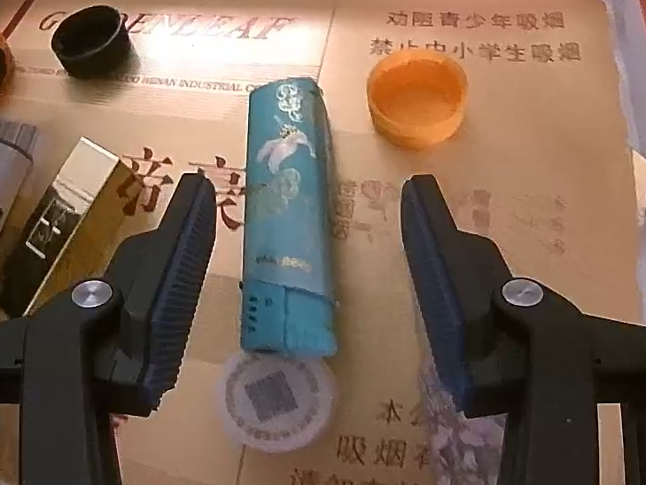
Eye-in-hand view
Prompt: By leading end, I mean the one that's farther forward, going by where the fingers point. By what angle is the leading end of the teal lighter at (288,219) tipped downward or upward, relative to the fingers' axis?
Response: 30 degrees up.

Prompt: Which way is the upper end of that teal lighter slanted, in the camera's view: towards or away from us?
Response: Away.

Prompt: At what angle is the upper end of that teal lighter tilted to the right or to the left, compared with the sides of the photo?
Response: 1 degree left.

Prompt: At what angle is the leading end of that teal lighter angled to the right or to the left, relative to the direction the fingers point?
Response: 2 degrees left.

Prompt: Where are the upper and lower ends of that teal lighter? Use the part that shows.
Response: (287,78) and (290,359)

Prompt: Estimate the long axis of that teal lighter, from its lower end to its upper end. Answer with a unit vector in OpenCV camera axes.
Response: (-0.04, -0.91, 0.42)

